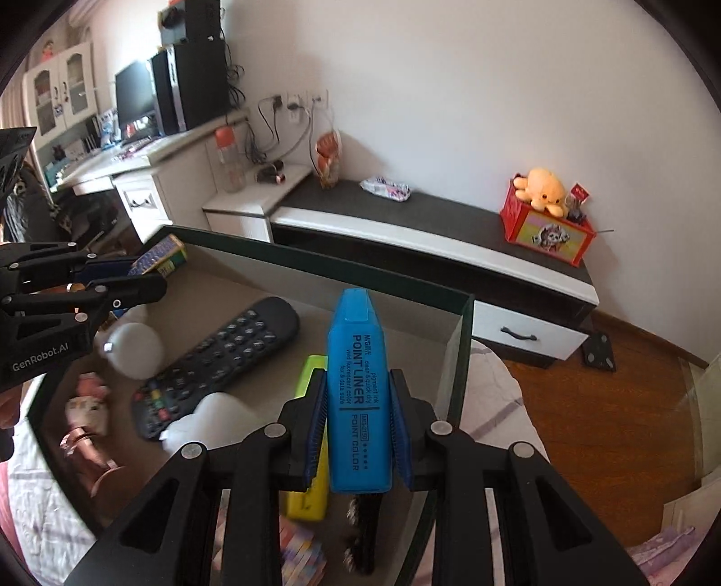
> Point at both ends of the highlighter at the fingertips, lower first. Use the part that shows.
(362, 493) and (353, 288)
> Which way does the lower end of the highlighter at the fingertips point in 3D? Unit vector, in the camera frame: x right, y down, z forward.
(0.05, 0.73, -0.68)
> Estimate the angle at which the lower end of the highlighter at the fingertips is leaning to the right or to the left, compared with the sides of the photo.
3° to the right.
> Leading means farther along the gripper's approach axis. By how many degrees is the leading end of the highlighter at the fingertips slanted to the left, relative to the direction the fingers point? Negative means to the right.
3
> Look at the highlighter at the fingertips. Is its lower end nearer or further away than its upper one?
Nearer.
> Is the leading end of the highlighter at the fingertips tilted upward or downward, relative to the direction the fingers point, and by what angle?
36° upward.
